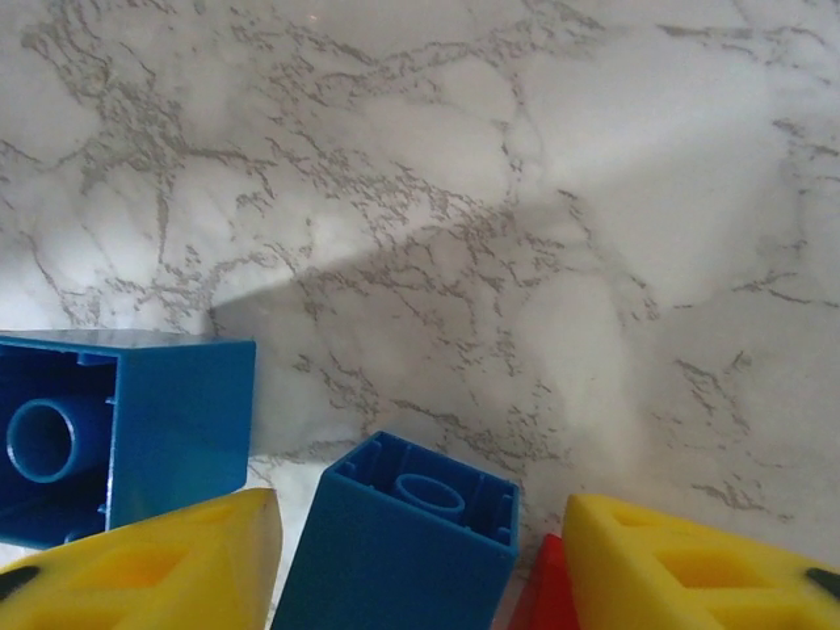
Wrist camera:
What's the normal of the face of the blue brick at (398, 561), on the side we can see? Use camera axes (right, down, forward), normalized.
[-0.20, -0.02, -0.98]
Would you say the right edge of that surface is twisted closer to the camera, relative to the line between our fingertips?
yep
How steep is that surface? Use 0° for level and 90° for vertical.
0°
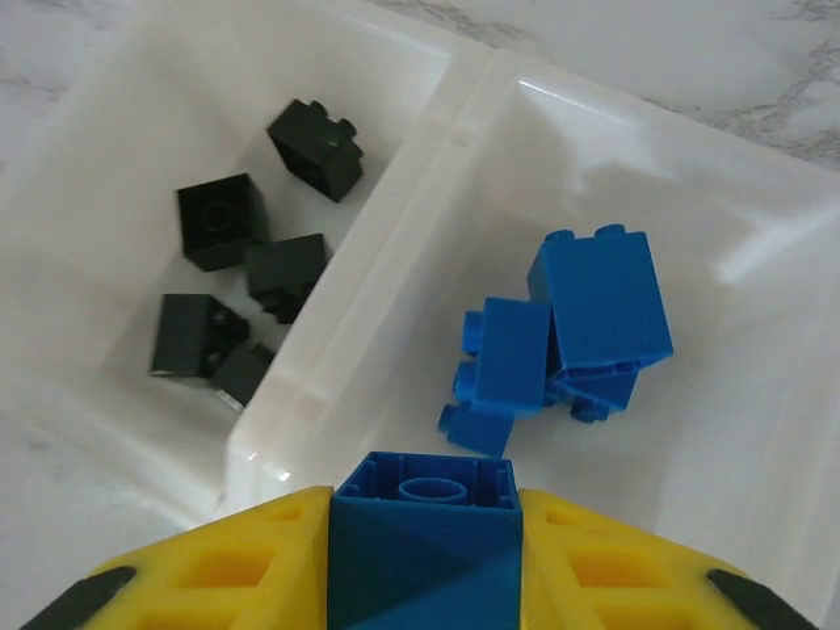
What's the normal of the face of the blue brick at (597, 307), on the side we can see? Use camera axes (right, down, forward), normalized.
[-0.06, -0.27, -0.96]
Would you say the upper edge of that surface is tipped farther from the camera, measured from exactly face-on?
yep
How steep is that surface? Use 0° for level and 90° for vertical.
1°
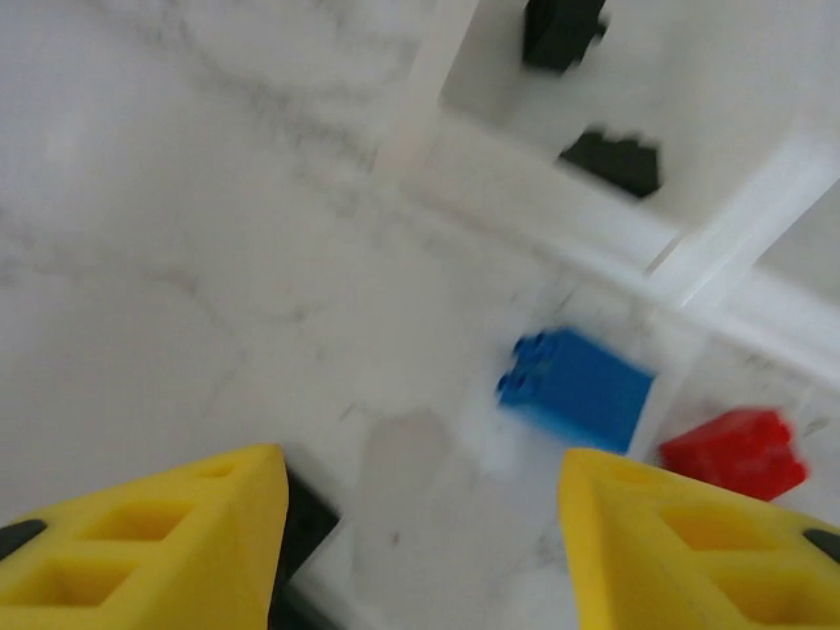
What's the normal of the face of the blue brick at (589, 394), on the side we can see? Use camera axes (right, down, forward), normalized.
[0.23, -0.17, -0.96]
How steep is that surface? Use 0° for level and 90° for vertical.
1°
